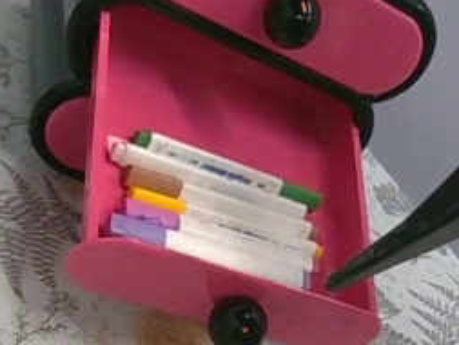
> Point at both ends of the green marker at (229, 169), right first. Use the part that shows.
(321, 202) and (134, 135)
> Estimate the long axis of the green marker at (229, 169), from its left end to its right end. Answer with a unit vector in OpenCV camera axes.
(0.85, 0.29, 0.43)
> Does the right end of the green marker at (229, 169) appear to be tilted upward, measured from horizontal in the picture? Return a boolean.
False
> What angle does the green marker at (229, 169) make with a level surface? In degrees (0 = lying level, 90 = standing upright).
0°
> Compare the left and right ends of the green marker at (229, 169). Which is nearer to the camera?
Left
